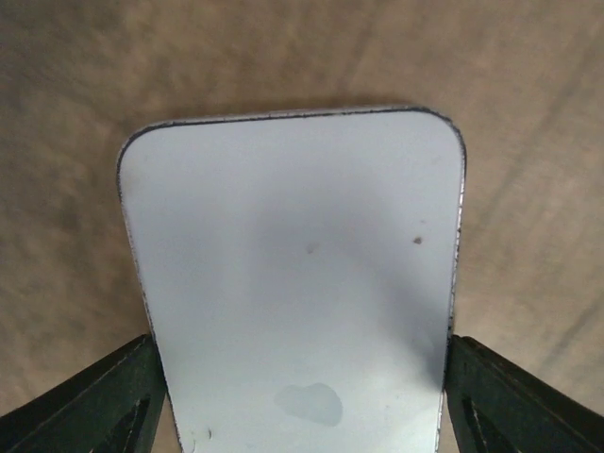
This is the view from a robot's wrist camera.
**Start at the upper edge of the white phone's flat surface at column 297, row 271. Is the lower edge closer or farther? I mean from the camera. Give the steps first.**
Normal (right, down, forward): x=0.03, y=0.30, z=-0.95
Result: Farther.

